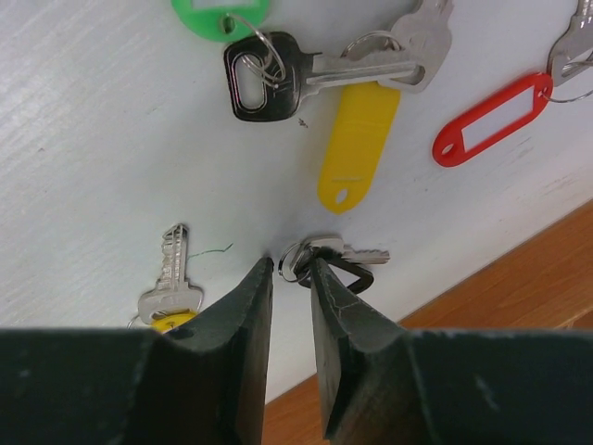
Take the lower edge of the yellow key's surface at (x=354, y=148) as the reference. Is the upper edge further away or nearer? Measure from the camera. nearer
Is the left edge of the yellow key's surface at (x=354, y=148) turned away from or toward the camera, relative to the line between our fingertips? toward
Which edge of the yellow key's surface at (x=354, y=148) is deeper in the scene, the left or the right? right
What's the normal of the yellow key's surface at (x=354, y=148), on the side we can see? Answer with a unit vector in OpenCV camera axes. (0.42, 0.53, -0.74)
